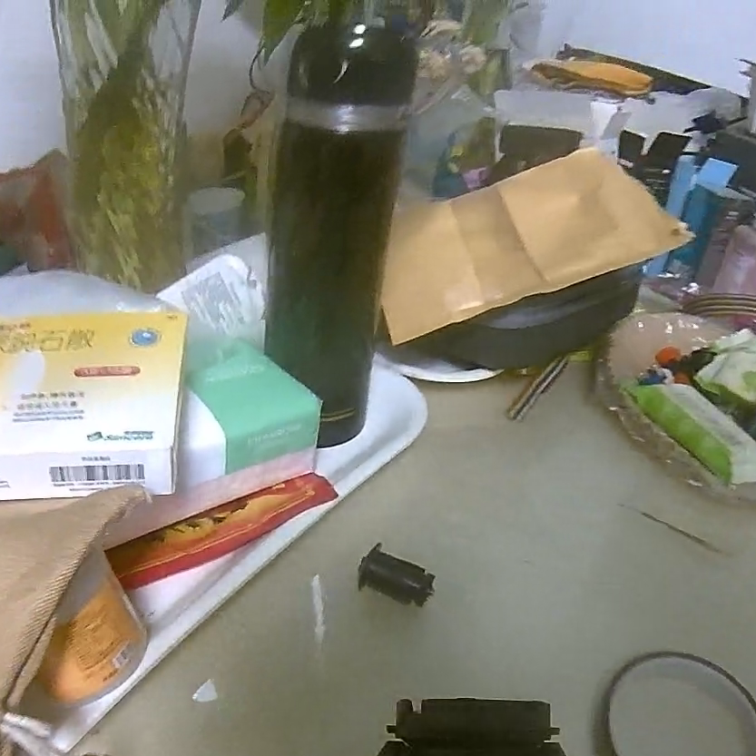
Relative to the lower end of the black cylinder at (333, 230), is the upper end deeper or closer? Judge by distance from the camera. closer
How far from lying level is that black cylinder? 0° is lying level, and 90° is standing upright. 88 degrees
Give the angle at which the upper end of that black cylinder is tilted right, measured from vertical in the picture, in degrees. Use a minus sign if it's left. 5
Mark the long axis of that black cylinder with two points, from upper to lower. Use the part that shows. (356, 21) and (323, 446)
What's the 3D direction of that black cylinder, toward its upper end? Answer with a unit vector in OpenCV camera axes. (0.07, -0.86, -0.50)
